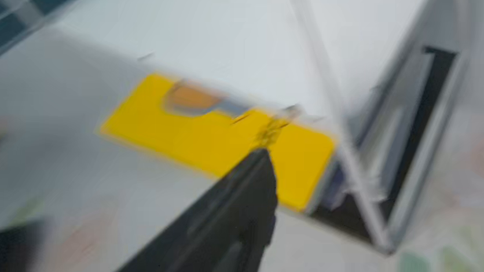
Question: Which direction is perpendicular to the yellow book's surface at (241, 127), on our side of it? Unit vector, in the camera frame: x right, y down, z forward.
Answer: (-0.40, -0.53, -0.75)

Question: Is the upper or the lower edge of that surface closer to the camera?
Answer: the lower edge

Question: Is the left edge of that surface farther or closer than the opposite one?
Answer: farther

